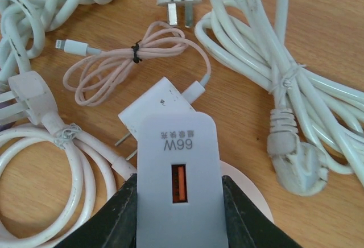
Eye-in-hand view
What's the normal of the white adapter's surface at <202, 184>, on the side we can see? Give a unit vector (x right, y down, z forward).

[0.03, -0.18, -0.98]

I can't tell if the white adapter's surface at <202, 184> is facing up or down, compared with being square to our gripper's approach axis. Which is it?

up

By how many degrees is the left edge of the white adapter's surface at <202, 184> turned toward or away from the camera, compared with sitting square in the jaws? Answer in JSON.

{"direction": "toward", "degrees": 2}

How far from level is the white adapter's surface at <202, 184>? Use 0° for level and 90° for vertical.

4 degrees

